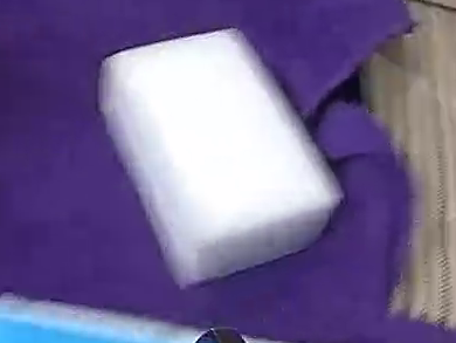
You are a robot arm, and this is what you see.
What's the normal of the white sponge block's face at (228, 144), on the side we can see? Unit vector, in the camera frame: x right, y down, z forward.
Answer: [0.16, -0.59, -0.79]
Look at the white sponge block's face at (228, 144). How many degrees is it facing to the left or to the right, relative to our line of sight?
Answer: To the right by 11°
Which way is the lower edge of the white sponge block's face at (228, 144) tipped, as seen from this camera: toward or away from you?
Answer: Toward me
